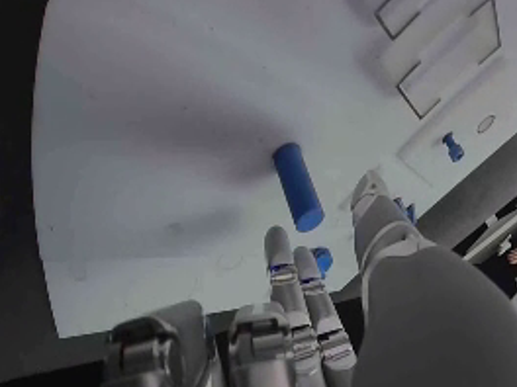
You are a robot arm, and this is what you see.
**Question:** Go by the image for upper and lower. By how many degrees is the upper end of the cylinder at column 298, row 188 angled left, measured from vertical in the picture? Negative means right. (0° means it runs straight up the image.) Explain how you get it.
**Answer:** Ends: upper column 283, row 146; lower column 313, row 229
Result: 20

